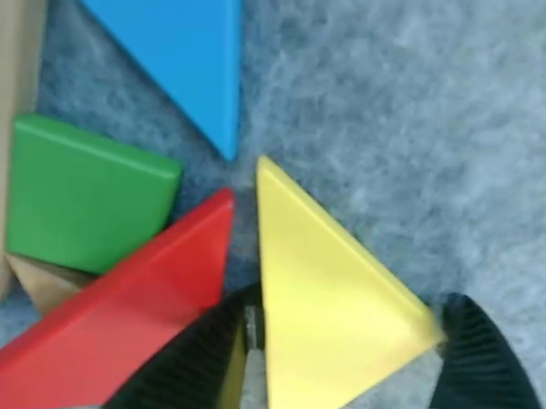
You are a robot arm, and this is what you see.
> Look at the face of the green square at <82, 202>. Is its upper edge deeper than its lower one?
no
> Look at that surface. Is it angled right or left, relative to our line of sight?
left
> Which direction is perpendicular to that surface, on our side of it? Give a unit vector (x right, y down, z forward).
x=-0.10, y=0.46, z=-0.88
